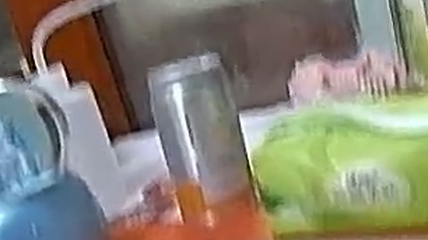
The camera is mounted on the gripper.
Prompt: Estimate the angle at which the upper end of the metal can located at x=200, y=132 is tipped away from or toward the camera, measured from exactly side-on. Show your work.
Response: Ends: upper x=181, y=59; lower x=219, y=205
Axis, lower to upper (right, down, forward): (-0.25, -0.97, -0.06)
Result: toward the camera by 4 degrees

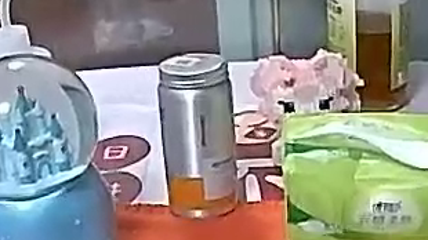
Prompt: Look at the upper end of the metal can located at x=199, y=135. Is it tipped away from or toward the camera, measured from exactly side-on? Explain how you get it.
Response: Ends: upper x=191, y=53; lower x=206, y=217
Axis, lower to upper (right, down, forward): (-0.08, -0.95, -0.31)
Result: toward the camera

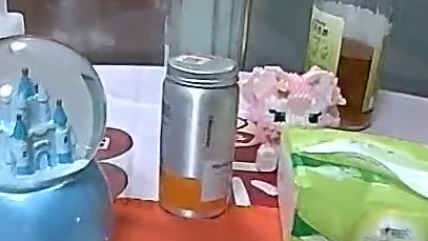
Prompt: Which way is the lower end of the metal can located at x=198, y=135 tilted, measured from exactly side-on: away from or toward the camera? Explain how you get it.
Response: Ends: lower x=190, y=217; upper x=204, y=54
Axis, upper to lower (right, down, forward): (-0.10, 0.96, 0.27)
Result: away from the camera

